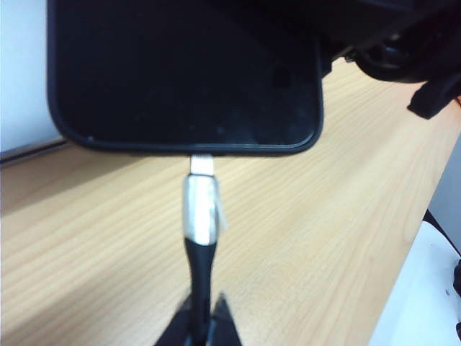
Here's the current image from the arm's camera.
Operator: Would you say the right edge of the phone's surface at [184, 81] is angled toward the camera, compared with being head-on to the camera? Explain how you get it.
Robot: Normal (right, down, forward): [0.34, -0.10, -0.94]
Result: no
